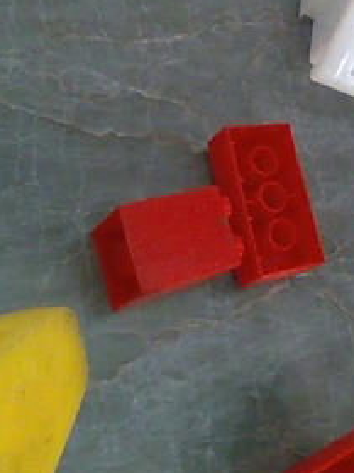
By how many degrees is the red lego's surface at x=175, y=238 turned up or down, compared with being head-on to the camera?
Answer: up by 15 degrees
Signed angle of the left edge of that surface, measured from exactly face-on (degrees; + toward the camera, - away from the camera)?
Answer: 21
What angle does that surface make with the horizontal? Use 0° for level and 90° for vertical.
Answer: 0 degrees
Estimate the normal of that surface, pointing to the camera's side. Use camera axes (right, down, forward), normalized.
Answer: [0.35, -0.25, -0.90]
